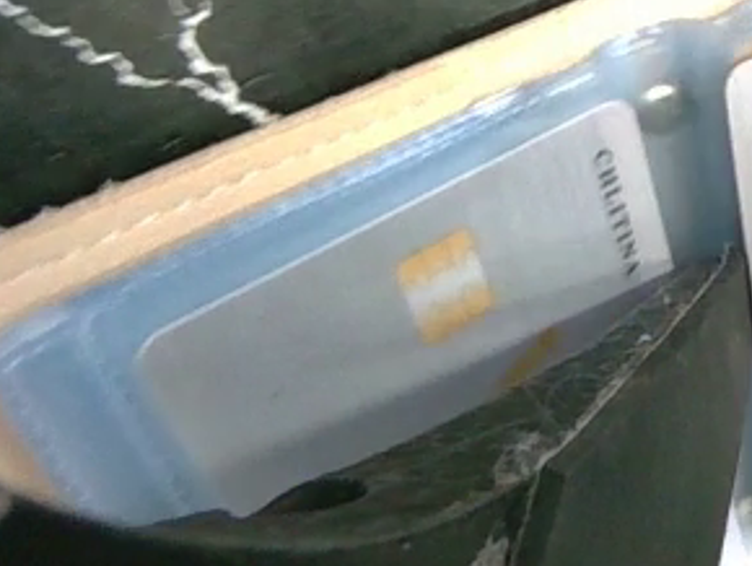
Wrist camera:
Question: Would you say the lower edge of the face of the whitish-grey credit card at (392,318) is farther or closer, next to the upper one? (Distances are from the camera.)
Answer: farther

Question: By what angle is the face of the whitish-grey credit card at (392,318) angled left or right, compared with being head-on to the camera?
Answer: right by 22 degrees

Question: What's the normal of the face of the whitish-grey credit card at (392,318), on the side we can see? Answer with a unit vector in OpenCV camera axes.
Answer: x=0.34, y=0.33, z=-0.88

